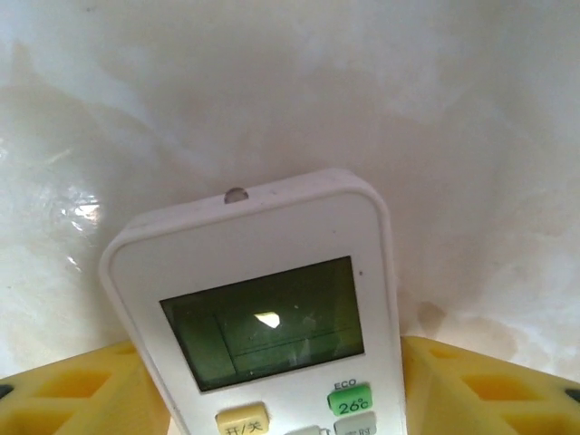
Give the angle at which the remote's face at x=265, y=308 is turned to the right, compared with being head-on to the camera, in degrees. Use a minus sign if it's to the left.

4

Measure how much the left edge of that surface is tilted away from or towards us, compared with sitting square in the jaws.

Towards by 6°

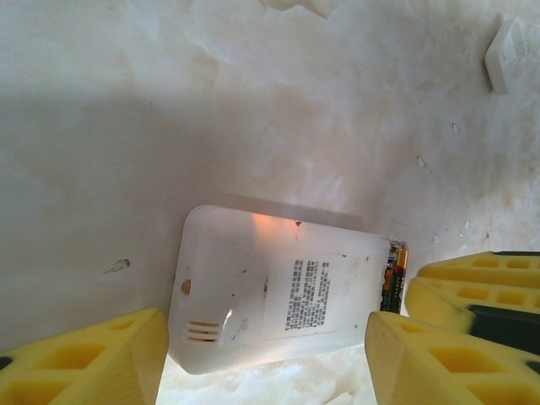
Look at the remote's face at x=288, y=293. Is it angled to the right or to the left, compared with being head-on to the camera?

Right

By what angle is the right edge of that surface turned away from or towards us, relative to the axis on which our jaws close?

Away by 37°

